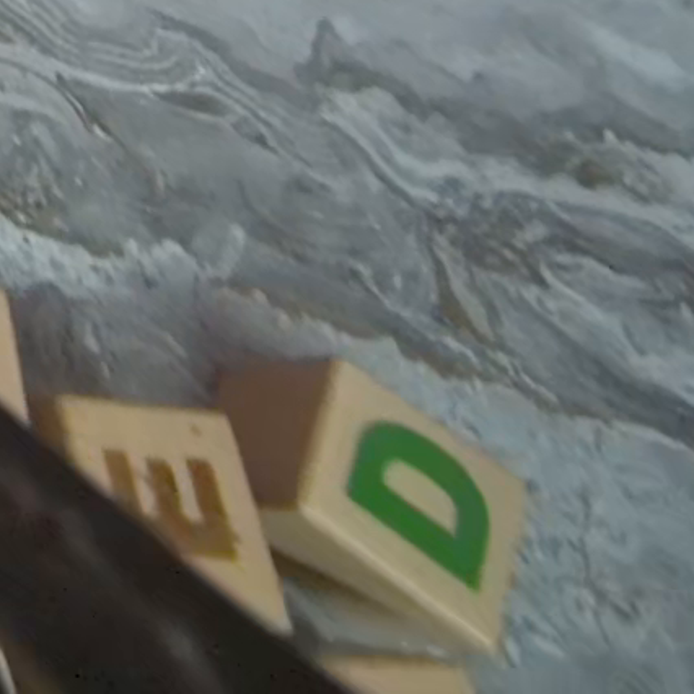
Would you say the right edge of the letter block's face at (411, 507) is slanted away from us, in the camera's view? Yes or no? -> Yes.
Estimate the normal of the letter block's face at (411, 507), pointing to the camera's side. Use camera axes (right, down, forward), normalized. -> x=0.62, y=-0.16, z=-0.77
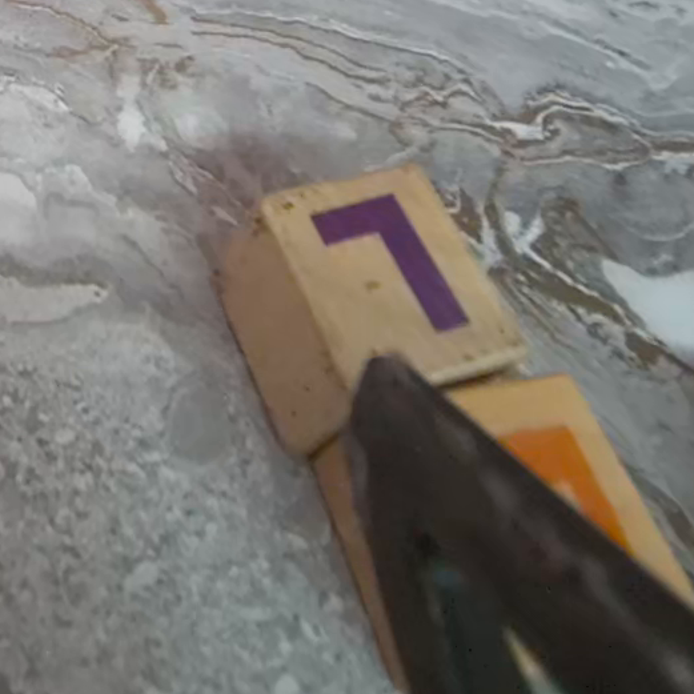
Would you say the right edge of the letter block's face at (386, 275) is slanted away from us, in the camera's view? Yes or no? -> Yes.
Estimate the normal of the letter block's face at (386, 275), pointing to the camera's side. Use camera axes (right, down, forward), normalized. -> x=0.36, y=-0.34, z=-0.87
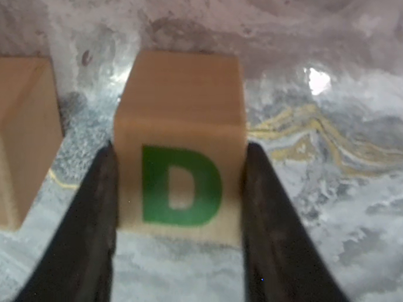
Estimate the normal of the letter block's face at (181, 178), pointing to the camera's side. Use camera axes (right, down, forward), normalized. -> x=-0.06, y=0.62, z=-0.78
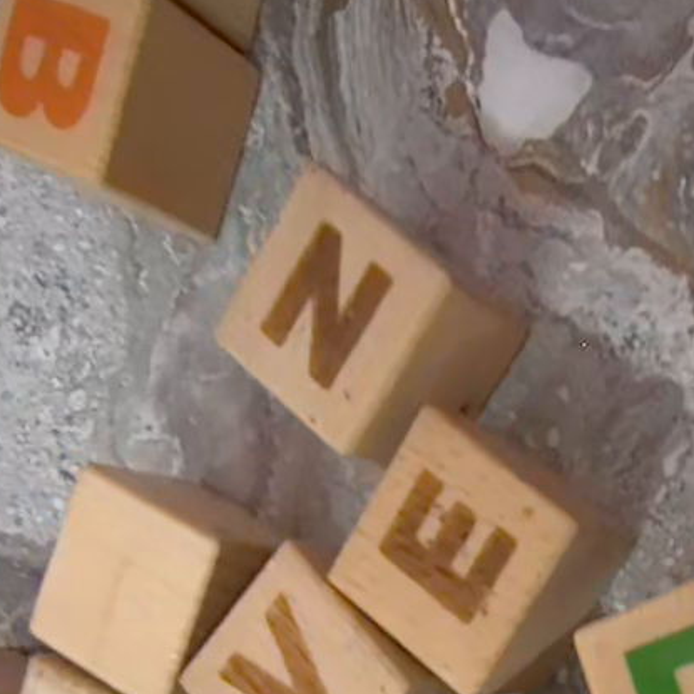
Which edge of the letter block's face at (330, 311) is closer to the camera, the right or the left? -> The right edge.
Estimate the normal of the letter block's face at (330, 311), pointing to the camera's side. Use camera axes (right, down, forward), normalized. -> x=-0.50, y=-0.20, z=-0.84
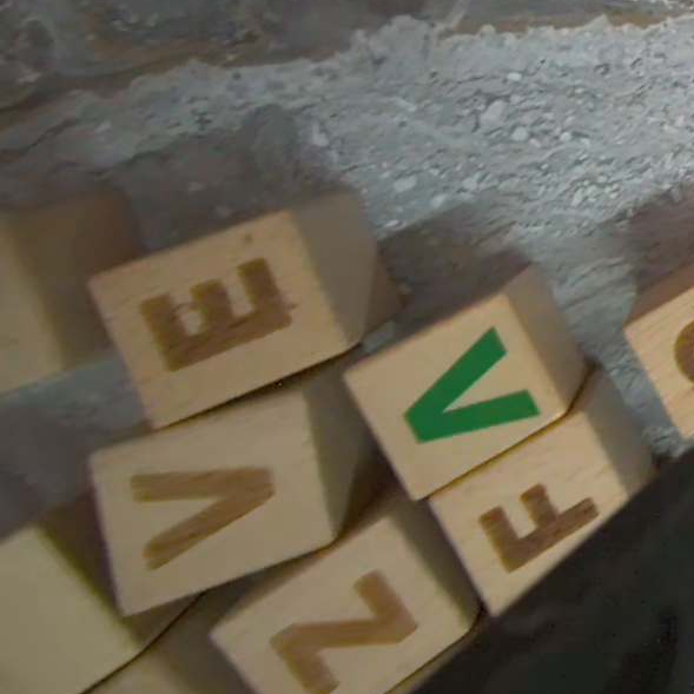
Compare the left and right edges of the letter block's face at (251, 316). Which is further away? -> The left edge.
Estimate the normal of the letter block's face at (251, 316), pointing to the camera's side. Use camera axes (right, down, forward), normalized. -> x=-0.31, y=0.25, z=-0.92
